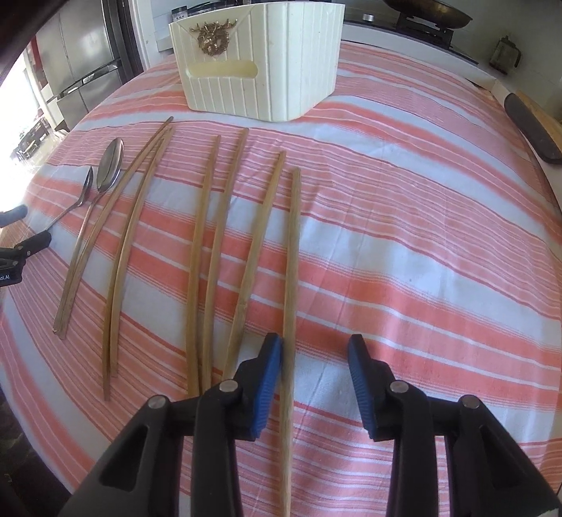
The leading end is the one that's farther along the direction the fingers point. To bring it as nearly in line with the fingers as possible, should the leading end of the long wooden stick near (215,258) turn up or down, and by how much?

Turn it 52° down.

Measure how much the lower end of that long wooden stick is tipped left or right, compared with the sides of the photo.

9° left.

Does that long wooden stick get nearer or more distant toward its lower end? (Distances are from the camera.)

Nearer.

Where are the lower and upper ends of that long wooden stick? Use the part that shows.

(205,392) and (245,128)

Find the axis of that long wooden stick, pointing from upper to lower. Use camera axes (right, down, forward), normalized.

[-0.02, 0.89, -0.46]

